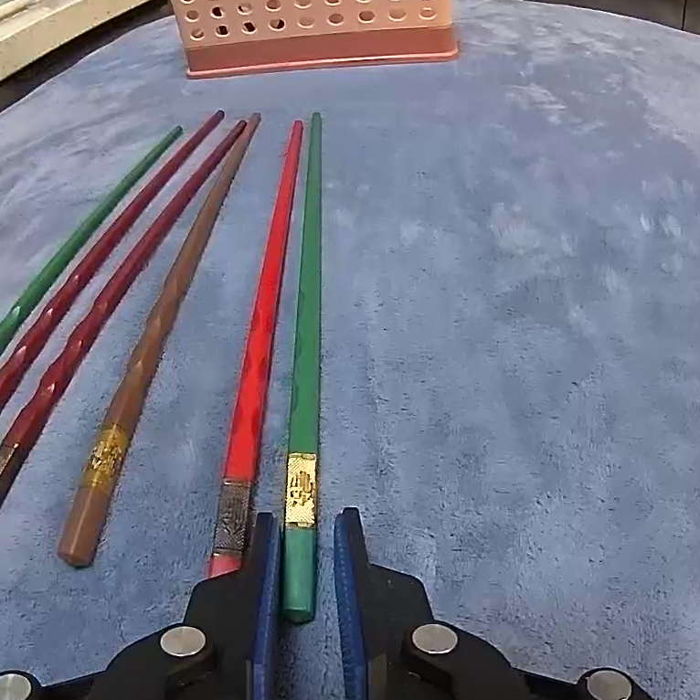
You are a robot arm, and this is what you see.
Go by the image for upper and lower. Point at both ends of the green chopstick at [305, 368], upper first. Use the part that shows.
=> [317, 113] and [295, 623]
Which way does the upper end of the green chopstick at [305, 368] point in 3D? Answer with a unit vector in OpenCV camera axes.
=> x=-0.02, y=-0.72, z=0.69
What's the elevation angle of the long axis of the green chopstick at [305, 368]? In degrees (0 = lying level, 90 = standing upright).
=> 1°
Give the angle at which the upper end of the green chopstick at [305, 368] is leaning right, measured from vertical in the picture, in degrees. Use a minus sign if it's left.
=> 2
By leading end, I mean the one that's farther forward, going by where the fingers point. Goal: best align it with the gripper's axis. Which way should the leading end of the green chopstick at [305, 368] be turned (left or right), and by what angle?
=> turn it 2° left
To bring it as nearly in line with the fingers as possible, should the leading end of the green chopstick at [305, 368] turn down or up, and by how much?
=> turn it 36° down
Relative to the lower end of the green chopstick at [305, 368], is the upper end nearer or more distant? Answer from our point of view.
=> more distant
